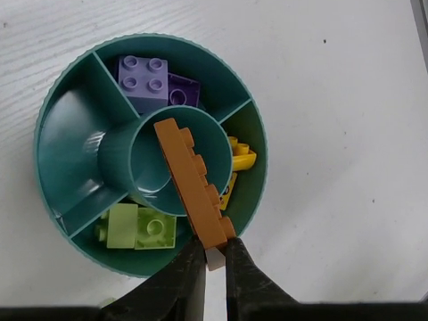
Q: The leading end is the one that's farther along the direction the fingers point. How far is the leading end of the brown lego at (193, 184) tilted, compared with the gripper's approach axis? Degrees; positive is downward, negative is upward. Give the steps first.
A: Ends: upper (166, 119); lower (220, 247)
Axis, lower to upper (right, down, forward): [-0.38, -0.82, 0.44]
Fingers: [0.03, -0.69, 0.72]
Result: -19
